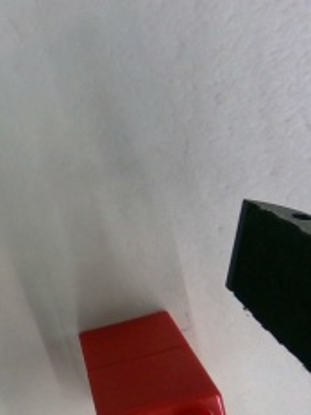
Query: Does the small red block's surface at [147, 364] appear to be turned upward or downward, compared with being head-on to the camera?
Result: Up.
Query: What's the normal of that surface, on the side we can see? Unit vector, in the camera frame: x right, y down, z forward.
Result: x=-0.19, y=-0.92, z=-0.34
